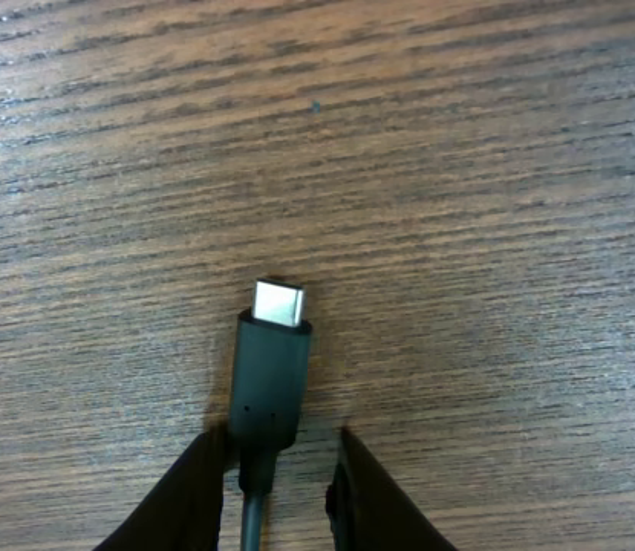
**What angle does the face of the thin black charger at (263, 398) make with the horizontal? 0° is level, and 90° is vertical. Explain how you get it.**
Normal (right, down, forward): [0.01, 0.36, -0.93]
Up: [0.03, 0.37, -0.93]
Result: 2°

